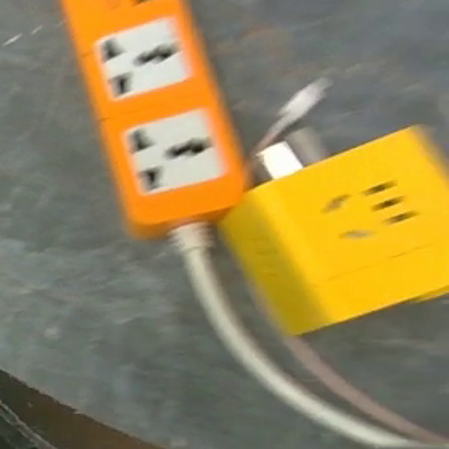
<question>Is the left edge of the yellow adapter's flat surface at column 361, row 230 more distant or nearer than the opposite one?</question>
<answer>Nearer</answer>
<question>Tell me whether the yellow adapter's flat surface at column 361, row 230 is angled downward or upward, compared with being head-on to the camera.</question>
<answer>Up</answer>
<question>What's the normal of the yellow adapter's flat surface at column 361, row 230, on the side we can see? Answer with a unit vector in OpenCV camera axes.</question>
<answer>[0.19, -0.24, -0.95]</answer>
